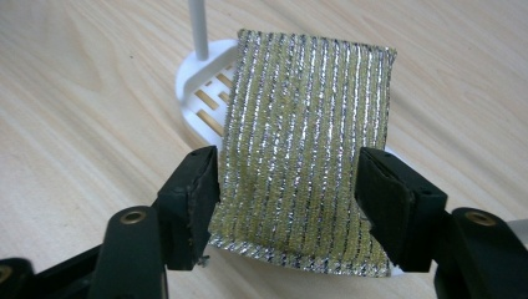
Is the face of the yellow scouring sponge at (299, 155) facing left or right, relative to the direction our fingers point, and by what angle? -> 3 deg left
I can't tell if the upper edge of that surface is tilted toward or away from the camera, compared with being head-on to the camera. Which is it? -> Away from the camera
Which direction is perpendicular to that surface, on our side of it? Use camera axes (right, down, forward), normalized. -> [-0.03, -0.18, -0.98]
